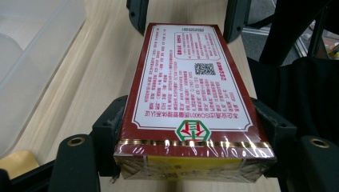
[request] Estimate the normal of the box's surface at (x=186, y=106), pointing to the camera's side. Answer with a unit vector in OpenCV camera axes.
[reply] [0.01, -0.67, -0.75]
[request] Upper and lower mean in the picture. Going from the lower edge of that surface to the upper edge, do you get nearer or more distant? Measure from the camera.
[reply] More distant
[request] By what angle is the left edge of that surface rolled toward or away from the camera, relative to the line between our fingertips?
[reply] 1 deg toward the camera
